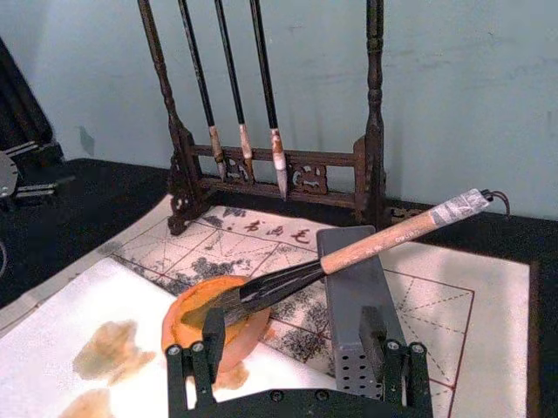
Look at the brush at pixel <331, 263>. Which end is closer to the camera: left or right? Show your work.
Ends: right <490, 194>; left <184, 327>
Axis, left to right (right, down, forward): x=0.82, y=-0.44, z=-0.36
Result: The right end.
